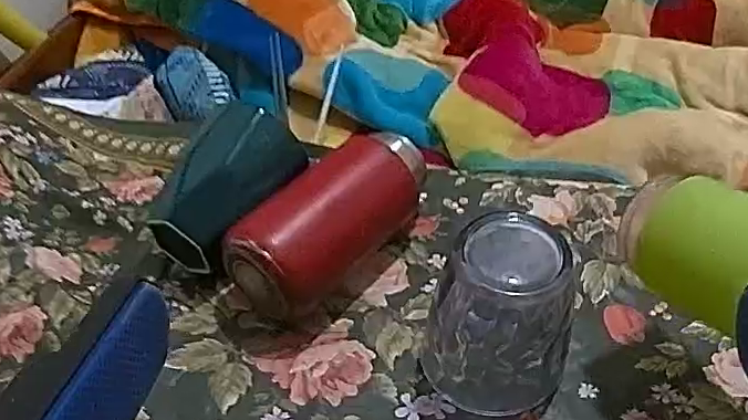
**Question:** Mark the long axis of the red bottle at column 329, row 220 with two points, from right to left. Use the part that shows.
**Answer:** column 416, row 147 and column 241, row 293

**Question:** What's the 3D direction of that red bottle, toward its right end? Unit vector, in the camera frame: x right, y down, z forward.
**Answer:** [0.62, -0.54, 0.57]

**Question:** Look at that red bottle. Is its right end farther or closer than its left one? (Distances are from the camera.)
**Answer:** farther

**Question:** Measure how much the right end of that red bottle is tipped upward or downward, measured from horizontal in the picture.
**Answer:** 40° up

